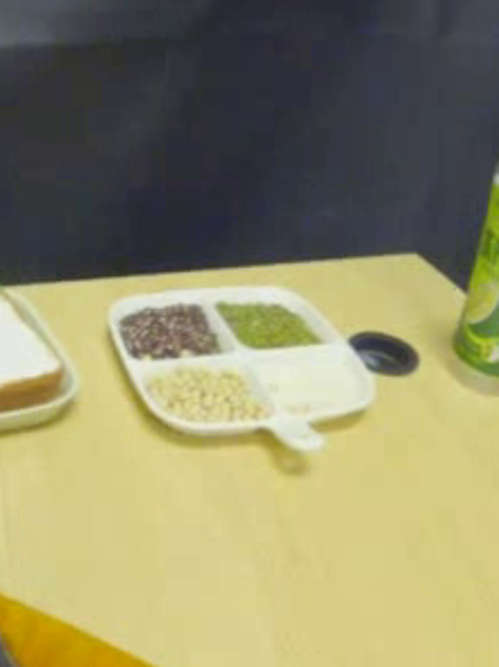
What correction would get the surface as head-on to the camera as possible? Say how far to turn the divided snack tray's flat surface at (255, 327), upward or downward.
turn it downward by 59°

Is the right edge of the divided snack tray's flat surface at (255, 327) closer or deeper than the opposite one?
deeper

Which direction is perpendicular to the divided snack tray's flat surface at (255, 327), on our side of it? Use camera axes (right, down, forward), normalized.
x=0.17, y=-0.84, z=-0.52

